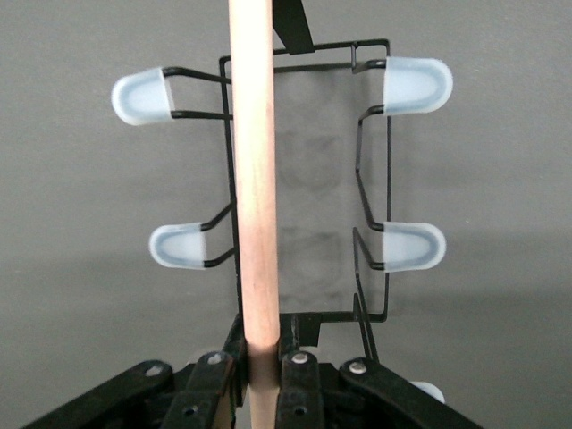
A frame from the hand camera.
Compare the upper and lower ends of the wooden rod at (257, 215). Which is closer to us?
upper
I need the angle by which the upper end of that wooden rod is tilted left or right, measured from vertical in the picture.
2° left
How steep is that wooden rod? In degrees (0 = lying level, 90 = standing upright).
4°
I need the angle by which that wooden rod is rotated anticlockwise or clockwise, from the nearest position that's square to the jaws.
0°
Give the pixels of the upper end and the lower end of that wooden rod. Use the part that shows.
(249, 0) and (265, 428)
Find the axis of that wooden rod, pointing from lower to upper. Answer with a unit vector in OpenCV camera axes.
x=-0.02, y=-0.97, z=-0.22
